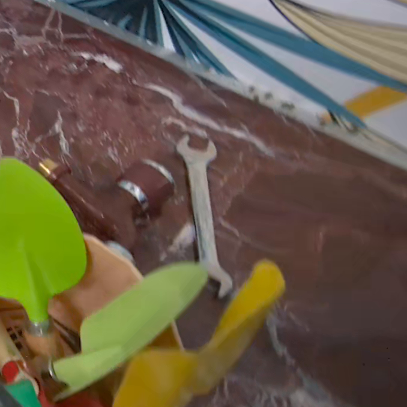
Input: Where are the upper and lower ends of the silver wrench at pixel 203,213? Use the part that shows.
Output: 191,134 and 215,297
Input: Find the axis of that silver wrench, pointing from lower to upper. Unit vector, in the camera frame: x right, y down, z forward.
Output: [-0.07, -0.85, 0.52]
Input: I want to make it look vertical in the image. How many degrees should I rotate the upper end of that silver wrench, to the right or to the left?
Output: Turn it right by 8 deg
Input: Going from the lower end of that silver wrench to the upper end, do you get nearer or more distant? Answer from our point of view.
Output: More distant
